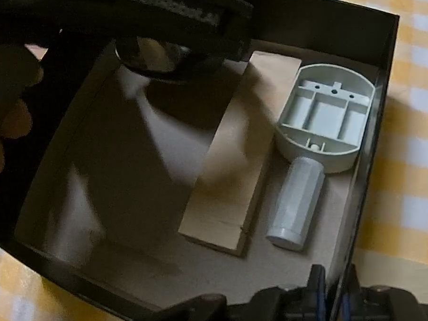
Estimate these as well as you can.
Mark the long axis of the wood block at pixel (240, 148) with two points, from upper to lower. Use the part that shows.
(276, 51) and (210, 246)
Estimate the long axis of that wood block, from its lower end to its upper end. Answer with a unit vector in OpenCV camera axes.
[0.32, -0.89, 0.32]
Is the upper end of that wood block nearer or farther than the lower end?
Farther
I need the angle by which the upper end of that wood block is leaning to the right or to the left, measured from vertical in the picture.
19° to the right
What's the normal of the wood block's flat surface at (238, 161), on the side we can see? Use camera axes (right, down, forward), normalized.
[-0.23, -0.40, -0.88]
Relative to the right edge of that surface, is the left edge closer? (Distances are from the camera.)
No
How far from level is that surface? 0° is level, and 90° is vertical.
1°
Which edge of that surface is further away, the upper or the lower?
The upper edge
